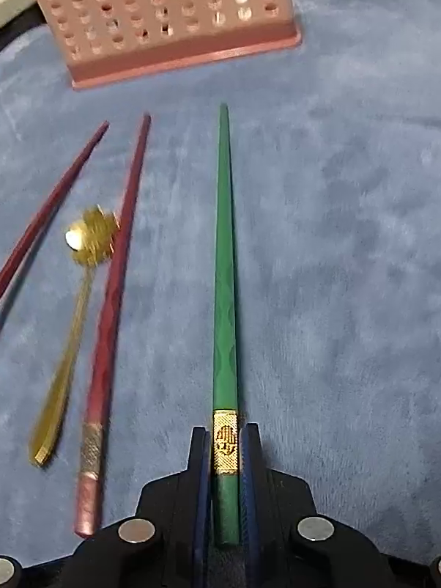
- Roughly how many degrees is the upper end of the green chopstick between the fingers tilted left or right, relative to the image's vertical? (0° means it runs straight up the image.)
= 0°
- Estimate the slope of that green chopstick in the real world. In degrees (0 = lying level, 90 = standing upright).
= 6°
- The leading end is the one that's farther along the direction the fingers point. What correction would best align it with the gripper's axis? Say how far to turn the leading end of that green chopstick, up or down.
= Turn it 37° down
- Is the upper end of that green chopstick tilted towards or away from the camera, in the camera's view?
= Away from the camera
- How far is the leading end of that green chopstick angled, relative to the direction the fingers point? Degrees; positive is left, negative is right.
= 1
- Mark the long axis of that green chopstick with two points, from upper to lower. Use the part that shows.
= (x=224, y=104) and (x=226, y=545)
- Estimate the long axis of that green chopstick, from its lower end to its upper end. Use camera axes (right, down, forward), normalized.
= x=0.00, y=-0.73, z=0.68
